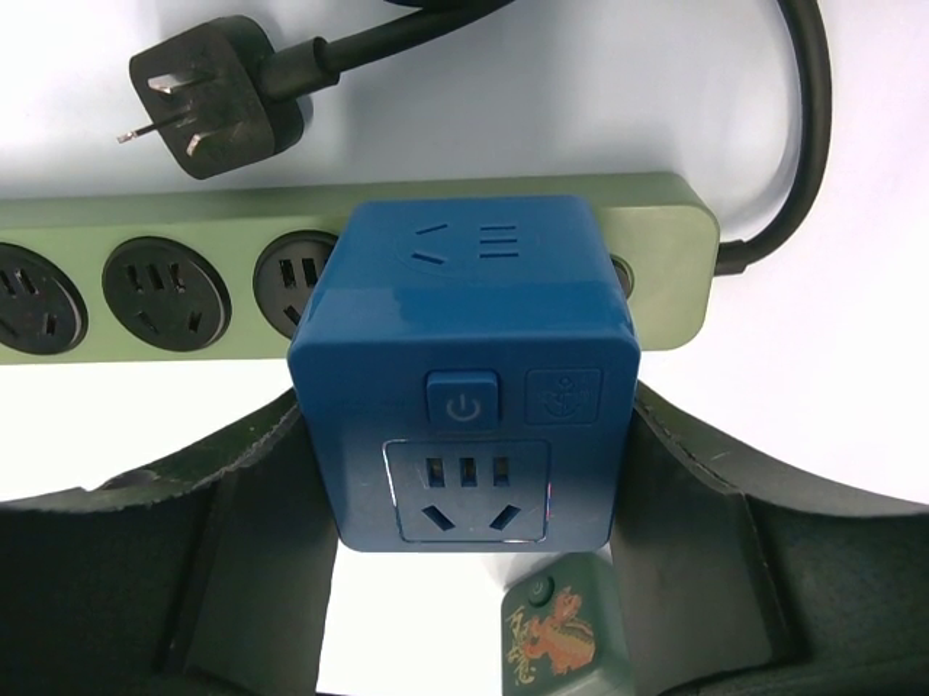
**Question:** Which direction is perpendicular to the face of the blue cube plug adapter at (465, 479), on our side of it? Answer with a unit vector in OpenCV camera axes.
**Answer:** (-0.03, 0.52, -0.86)

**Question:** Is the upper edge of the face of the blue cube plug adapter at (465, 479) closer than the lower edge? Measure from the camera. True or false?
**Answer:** true

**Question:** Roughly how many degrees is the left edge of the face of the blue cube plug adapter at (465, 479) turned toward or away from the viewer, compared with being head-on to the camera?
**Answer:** 2 degrees away from the viewer

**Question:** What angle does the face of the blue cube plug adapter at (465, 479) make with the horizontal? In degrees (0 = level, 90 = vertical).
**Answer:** 5 degrees

